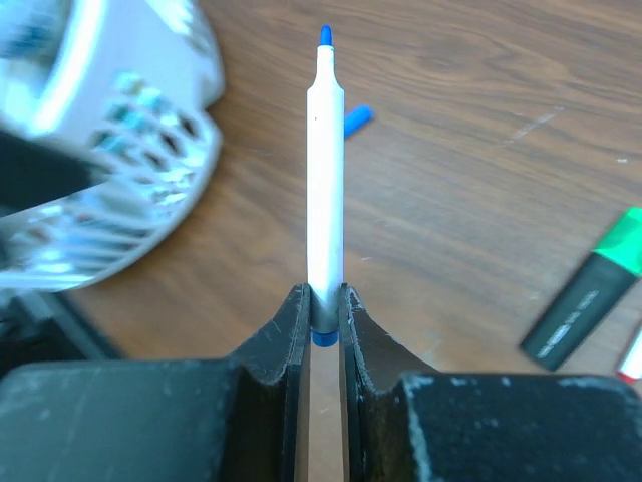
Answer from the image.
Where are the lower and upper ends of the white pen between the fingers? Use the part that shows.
(325, 345) and (326, 25)
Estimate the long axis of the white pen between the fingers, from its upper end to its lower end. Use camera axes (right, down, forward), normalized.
(0.00, 1.00, 0.09)
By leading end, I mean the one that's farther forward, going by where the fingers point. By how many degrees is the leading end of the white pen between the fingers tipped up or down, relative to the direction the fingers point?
up by 46°
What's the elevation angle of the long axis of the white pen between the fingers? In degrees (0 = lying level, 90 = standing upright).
16°
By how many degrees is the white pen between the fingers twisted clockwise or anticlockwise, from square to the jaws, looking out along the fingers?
0°
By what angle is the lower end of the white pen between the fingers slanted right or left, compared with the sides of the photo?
0°
